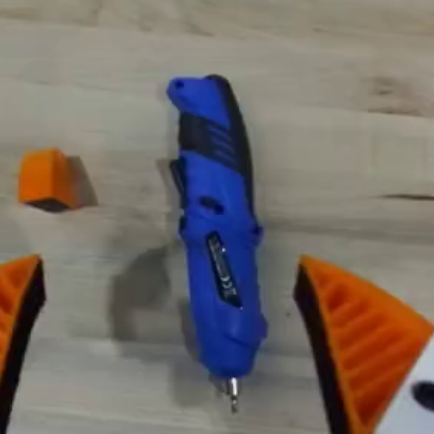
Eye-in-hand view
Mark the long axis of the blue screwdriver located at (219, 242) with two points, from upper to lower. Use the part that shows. (207, 74) and (232, 411)
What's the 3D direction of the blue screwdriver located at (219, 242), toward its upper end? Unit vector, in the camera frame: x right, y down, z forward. x=-0.08, y=-0.99, z=0.09
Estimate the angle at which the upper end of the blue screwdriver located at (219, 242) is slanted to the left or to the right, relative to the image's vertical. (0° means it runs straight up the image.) 4° to the left
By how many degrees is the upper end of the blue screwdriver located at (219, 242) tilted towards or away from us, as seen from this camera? 3° away from us
